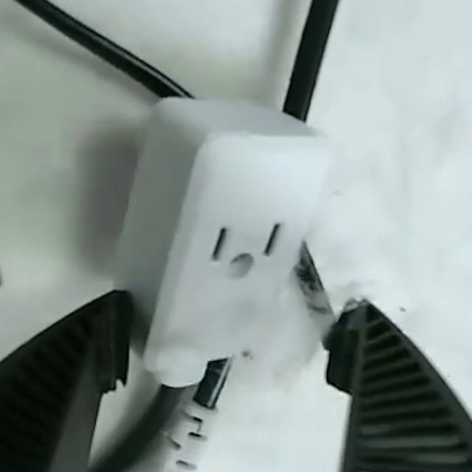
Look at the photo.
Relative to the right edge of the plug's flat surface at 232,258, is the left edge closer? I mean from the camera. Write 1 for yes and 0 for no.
1
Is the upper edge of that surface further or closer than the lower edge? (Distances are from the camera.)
Closer.
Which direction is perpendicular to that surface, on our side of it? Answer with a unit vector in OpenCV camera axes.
[0.47, 0.51, -0.73]
